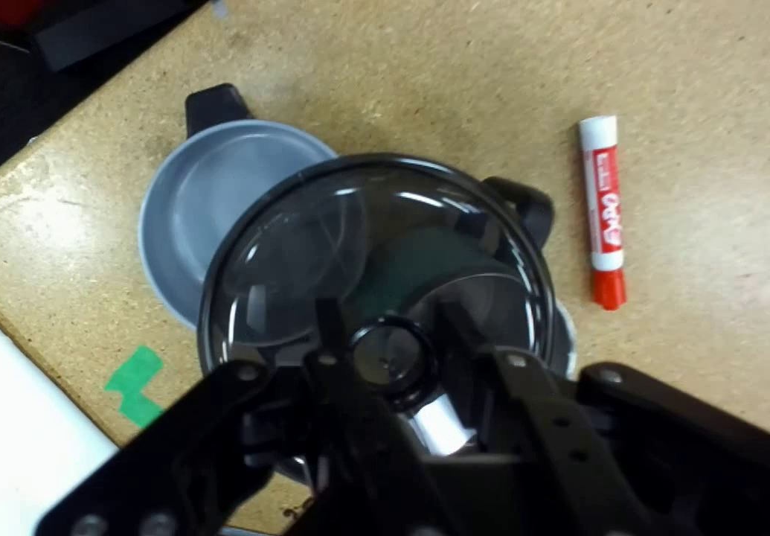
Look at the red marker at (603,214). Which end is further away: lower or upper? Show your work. Ends: lower (611,310); upper (596,116)
Axis, upper to lower (right, down, forward): (0.18, 0.94, 0.30)
Result: Lower.
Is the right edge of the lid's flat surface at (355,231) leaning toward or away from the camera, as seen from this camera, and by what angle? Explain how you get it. Normal (right, down, forward): (0.15, 0.06, -0.99)
Result: 6 degrees away.
